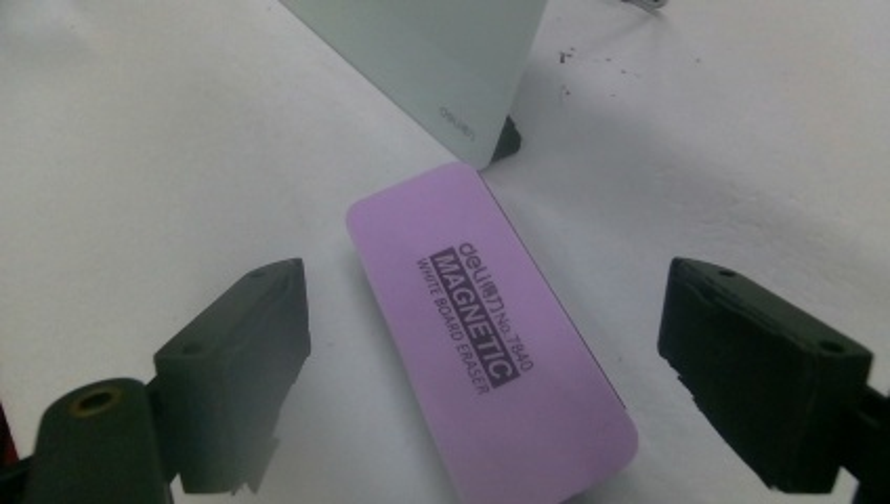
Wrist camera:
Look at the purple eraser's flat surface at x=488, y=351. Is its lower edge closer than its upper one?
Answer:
yep
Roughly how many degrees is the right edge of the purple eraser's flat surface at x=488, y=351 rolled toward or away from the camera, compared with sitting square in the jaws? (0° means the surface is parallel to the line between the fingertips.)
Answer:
6 degrees toward
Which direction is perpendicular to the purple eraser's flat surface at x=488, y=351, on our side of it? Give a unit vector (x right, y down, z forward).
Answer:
[-0.09, -0.47, -0.88]
